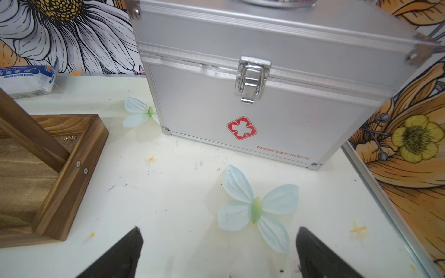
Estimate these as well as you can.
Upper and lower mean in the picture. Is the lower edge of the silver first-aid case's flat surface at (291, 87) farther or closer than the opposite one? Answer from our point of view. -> Farther
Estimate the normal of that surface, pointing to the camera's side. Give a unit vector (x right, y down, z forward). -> (-0.23, 0.72, -0.65)
